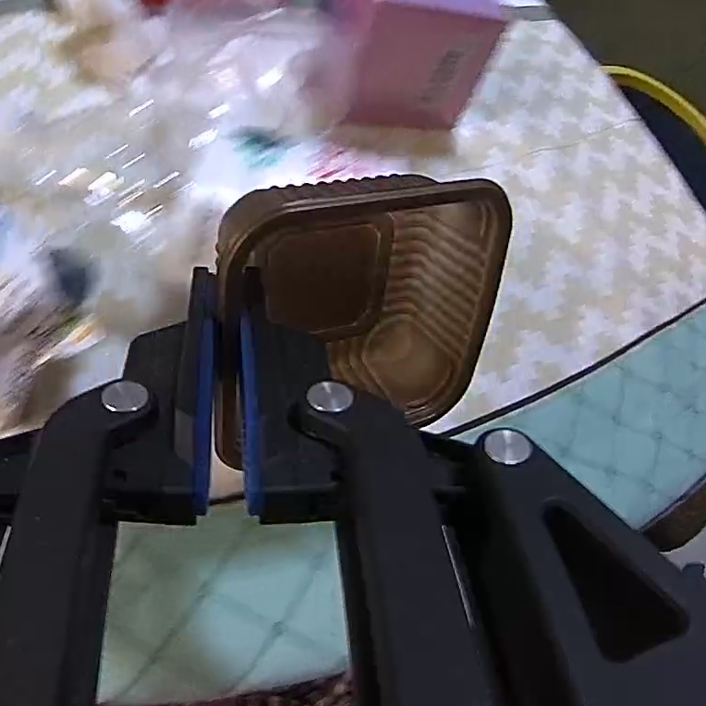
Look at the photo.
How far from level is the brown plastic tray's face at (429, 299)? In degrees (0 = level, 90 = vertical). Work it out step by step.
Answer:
Normal (right, down, forward): (-0.44, 0.43, -0.79)
Up: (0.32, -0.41, -0.86)
Result: 69°
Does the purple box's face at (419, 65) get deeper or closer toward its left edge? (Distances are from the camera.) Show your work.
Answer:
Normal (right, down, forward): (0.18, 0.92, -0.35)
Result: Closer
